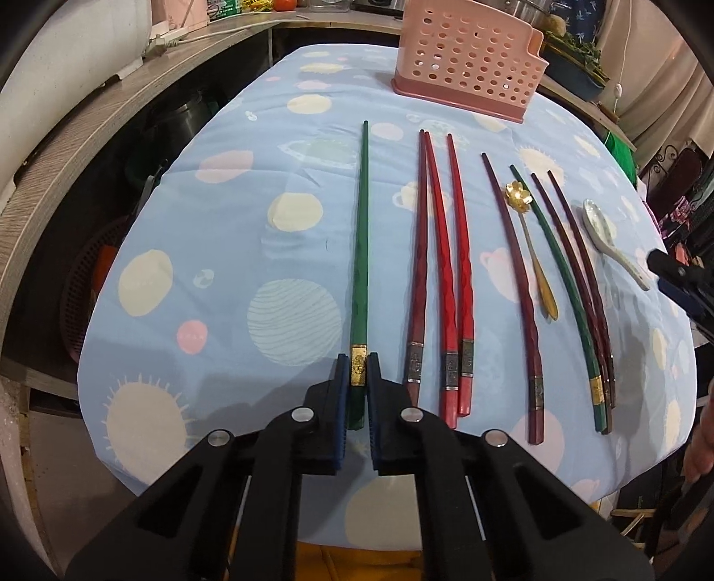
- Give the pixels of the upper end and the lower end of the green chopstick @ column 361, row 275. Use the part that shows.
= column 365, row 120 and column 355, row 430
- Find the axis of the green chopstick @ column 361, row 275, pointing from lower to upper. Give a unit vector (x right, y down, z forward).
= (0.03, -0.90, 0.44)
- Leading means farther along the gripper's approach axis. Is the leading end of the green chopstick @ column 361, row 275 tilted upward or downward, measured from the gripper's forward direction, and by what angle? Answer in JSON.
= {"direction": "up", "degrees": 48}
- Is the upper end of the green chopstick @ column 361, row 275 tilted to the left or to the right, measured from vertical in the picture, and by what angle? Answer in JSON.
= {"direction": "right", "degrees": 2}
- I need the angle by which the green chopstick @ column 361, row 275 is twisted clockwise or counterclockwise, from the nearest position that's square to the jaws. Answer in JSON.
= {"direction": "CW", "degrees": 2}
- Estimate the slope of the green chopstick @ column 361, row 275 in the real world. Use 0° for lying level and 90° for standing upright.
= 0 deg
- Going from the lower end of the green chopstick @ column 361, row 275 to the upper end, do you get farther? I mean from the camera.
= yes
